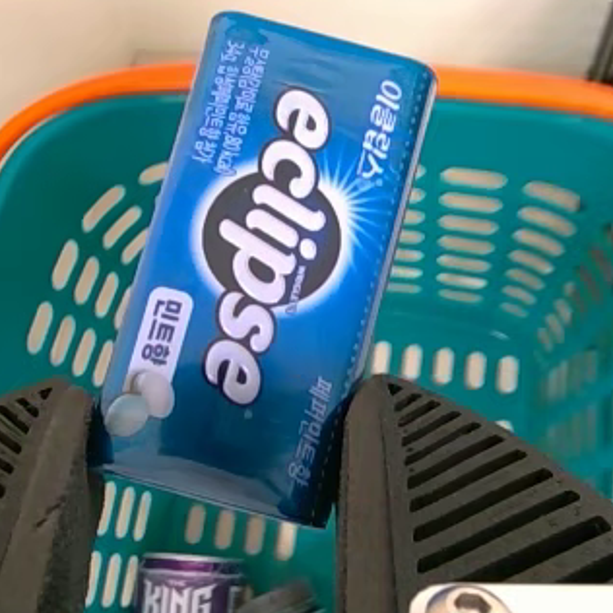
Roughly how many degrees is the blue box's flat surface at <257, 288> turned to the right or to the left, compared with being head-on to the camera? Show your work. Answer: Normal (right, down, forward): [0.07, -0.09, -0.99]
Result: 0 deg.
